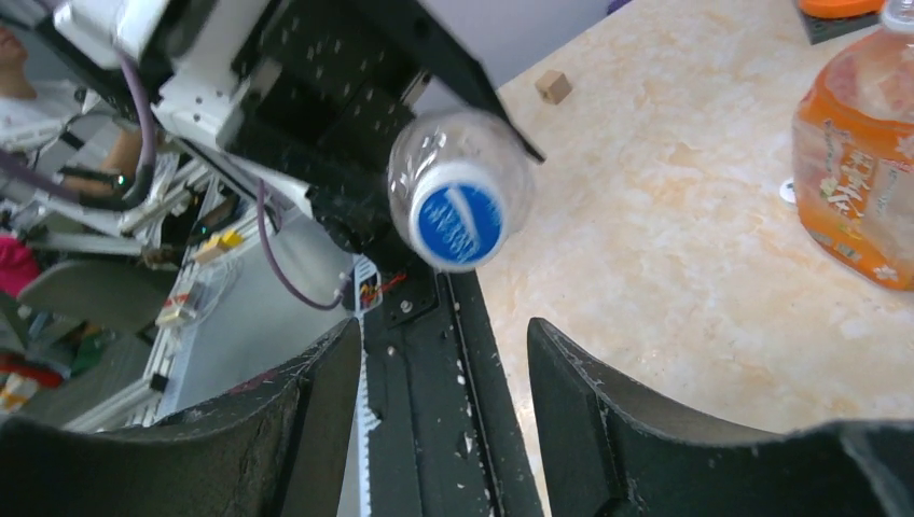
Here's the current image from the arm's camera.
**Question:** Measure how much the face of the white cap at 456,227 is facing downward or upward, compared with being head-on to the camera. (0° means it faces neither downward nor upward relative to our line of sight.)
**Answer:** Downward by 17°

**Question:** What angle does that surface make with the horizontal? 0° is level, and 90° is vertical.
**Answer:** 65°

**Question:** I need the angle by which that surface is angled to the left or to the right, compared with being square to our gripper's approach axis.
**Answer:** To the right by 1°

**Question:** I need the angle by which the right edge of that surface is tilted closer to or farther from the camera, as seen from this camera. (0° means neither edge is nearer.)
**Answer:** Farther from the camera by 2°

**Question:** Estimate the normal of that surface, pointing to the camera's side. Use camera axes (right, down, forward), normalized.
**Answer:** x=0.03, y=0.35, z=-0.94

